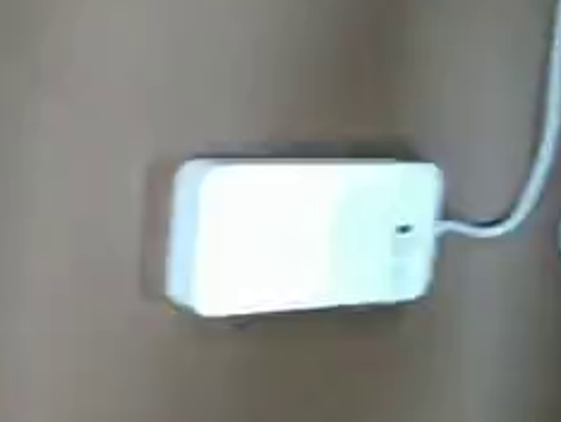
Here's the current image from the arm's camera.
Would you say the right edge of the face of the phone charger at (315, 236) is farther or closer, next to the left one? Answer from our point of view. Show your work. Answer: Normal (right, down, forward): [0.67, 0.16, -0.73]
Result: Farther.
